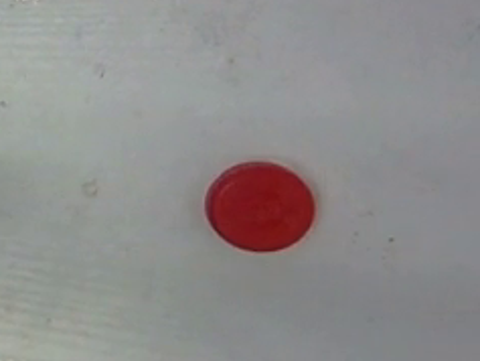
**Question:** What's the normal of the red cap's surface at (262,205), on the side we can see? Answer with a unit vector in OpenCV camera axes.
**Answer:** [-0.04, 0.12, -0.99]

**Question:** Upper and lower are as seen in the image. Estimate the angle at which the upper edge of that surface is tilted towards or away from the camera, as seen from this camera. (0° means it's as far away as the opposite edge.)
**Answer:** 8° towards.

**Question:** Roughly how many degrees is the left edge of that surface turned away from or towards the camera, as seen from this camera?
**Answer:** 1° away.

